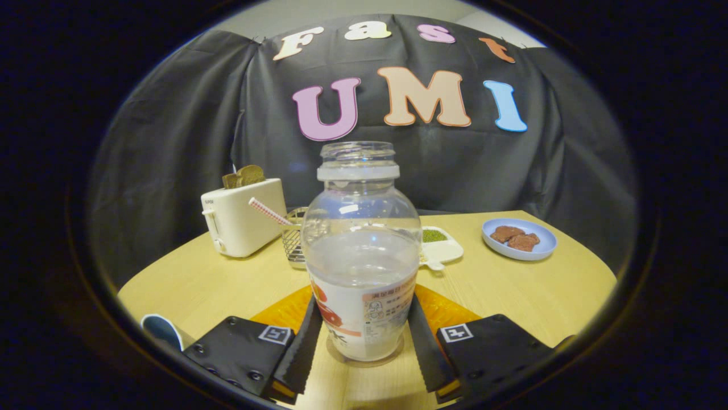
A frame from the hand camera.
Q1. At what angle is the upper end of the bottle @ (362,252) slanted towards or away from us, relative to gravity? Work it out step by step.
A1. Ends: upper (357,141); lower (370,360)
Axis, lower to upper (right, down, forward): (-0.04, -1.00, 0.00)
Up: (-0.13, -0.94, -0.30)
Result: 17 degrees away

